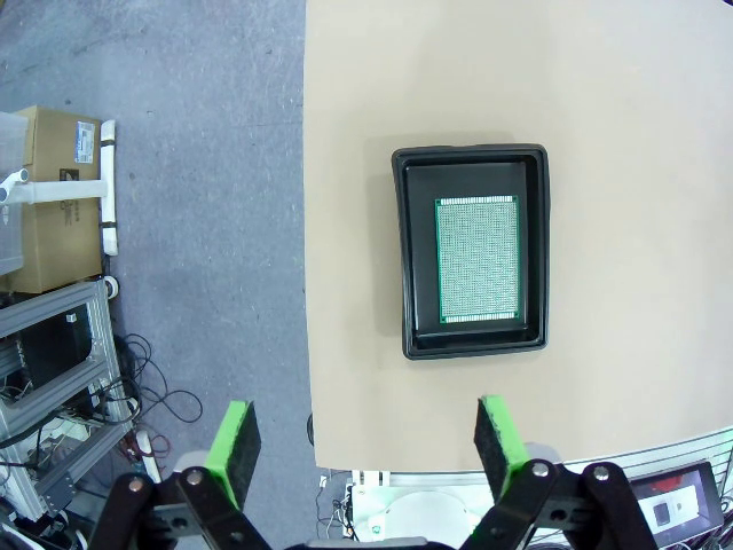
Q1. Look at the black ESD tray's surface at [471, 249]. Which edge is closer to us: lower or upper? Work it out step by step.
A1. Normal (right, down, forward): (-0.06, 0.20, -0.98)
Result: The upper edge.

